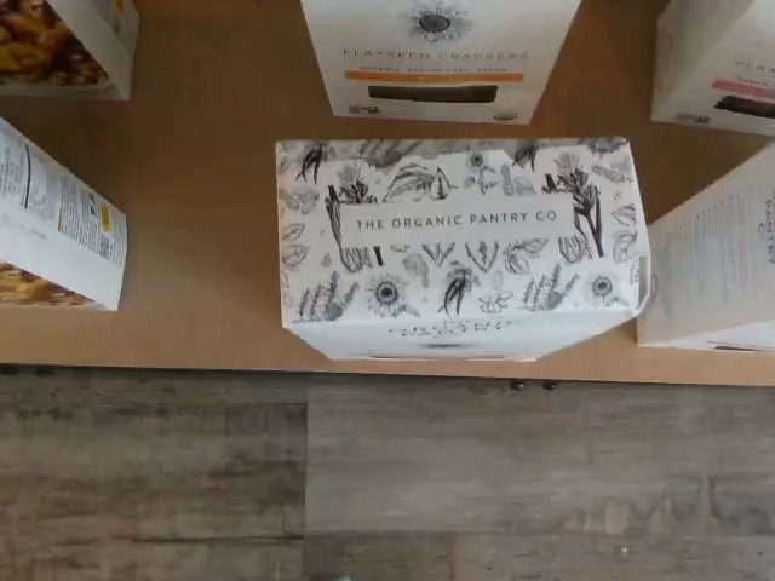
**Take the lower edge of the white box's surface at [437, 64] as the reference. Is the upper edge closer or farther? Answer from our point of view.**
closer

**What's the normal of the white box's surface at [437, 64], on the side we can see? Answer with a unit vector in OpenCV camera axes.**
(-0.02, 0.99, -0.16)

